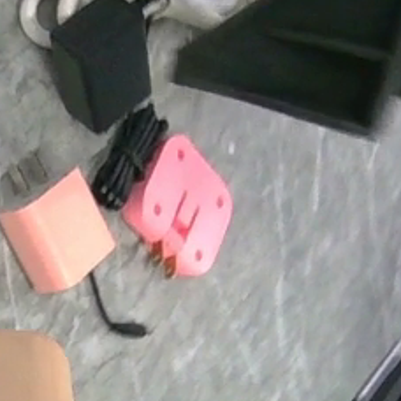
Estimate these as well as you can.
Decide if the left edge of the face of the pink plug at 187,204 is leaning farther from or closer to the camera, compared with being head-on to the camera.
closer

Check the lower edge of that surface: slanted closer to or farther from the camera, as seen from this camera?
closer

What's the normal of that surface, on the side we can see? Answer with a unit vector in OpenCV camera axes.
[0.79, -0.12, -0.60]

